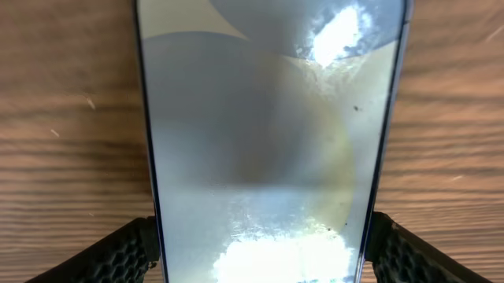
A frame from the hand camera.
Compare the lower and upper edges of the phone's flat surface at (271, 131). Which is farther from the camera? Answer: lower
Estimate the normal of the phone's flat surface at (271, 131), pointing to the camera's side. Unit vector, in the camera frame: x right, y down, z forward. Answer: (0.00, 0.38, -0.93)
